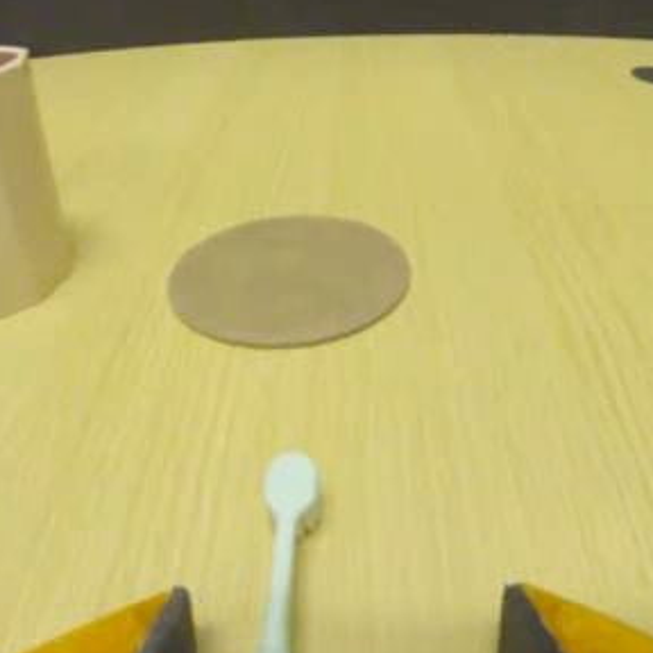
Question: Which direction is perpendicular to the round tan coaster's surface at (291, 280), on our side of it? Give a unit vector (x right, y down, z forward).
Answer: x=-0.06, y=-0.78, z=-0.63

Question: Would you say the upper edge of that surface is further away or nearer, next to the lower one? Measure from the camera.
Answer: Further away

